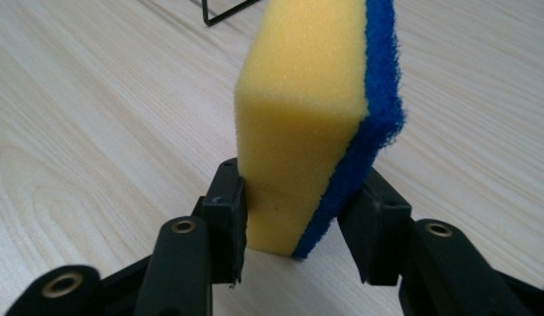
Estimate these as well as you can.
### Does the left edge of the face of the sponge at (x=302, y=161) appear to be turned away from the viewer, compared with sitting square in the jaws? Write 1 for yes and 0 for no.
1

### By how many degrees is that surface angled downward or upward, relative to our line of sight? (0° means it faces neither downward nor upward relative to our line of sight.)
down by 50°

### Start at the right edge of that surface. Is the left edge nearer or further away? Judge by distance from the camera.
further away

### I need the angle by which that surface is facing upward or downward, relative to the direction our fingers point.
down by 33°

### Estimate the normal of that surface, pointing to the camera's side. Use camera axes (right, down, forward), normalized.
[-0.18, 0.76, -0.63]

